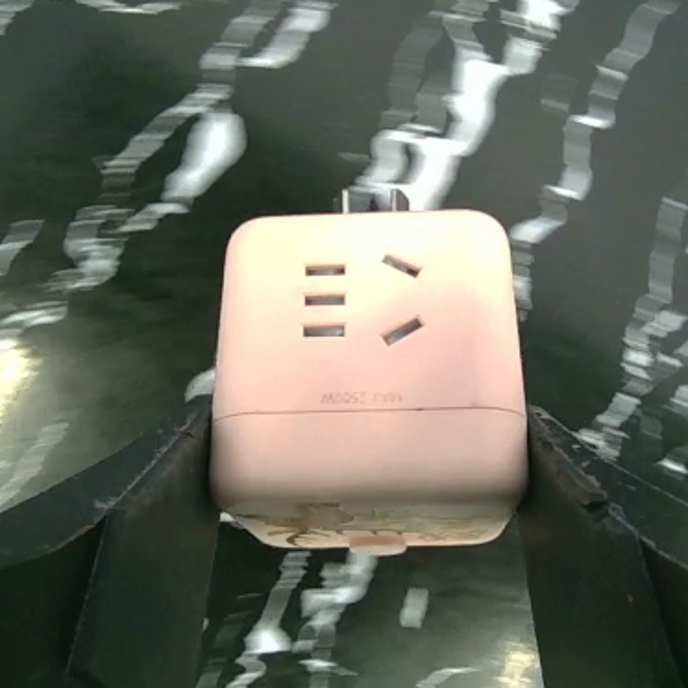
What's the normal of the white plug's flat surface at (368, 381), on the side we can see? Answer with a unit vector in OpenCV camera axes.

[-0.08, -0.34, -0.94]

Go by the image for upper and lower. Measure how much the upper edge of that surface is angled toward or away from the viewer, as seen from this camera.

away by 17 degrees

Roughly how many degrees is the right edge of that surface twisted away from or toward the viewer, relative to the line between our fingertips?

toward by 2 degrees

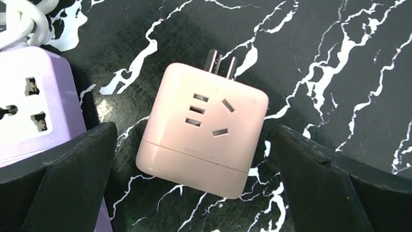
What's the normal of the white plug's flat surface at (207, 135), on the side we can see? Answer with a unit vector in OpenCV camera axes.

[0.18, -0.02, -0.98]

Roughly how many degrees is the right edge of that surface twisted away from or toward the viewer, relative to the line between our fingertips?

away by 8 degrees

